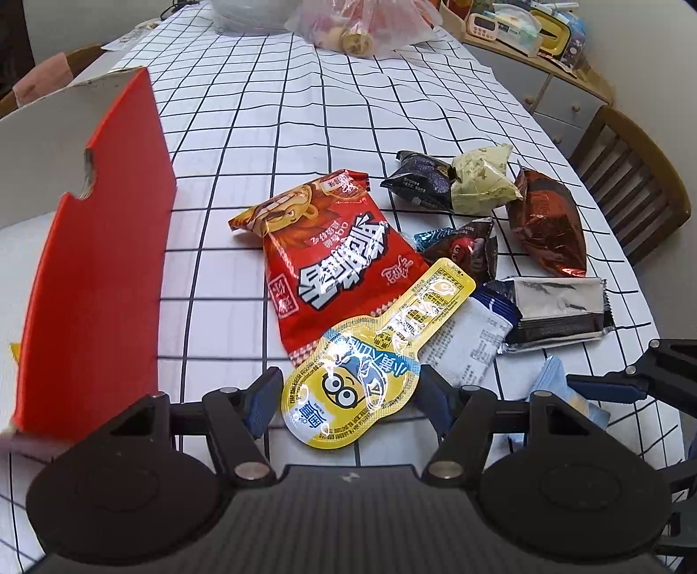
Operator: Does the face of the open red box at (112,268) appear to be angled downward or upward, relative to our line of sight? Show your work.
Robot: Normal (right, down, forward): x=0.97, y=-0.11, z=0.21
Result: up
